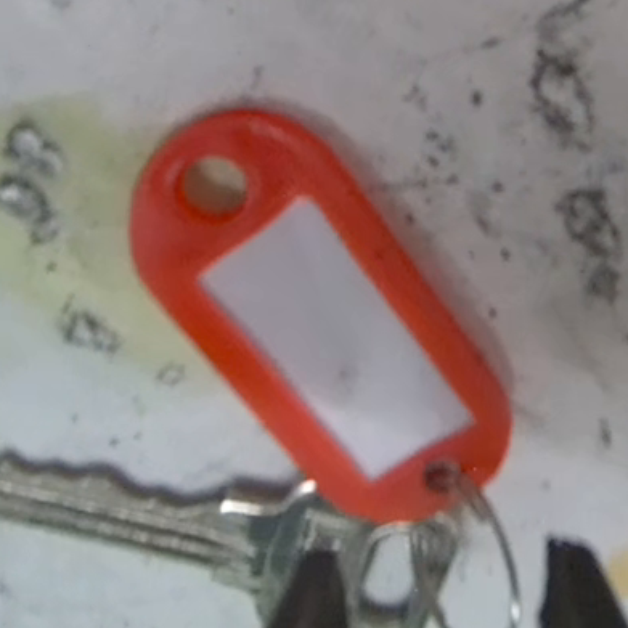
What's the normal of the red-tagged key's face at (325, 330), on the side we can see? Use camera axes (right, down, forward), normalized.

(-0.06, 0.62, -0.78)

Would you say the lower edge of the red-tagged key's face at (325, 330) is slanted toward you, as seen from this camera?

No.

